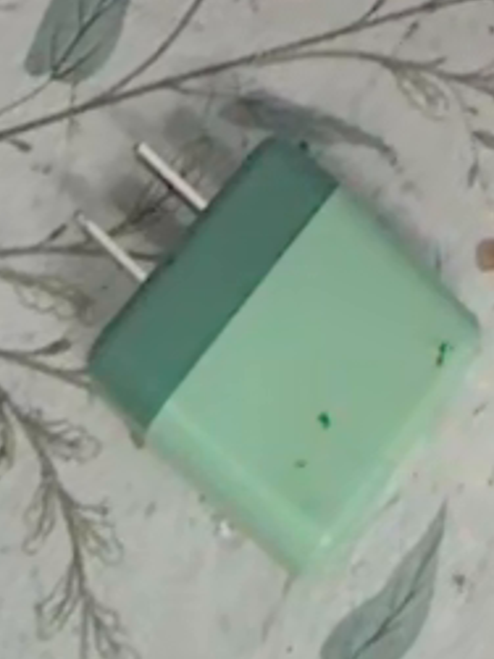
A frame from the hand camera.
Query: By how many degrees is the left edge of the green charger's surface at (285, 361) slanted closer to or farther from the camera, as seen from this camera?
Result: 3° closer to the camera
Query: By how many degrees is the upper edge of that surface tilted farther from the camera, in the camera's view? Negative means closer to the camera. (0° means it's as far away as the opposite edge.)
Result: 6
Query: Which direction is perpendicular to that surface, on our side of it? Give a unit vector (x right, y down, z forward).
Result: [0.03, -0.12, -0.99]
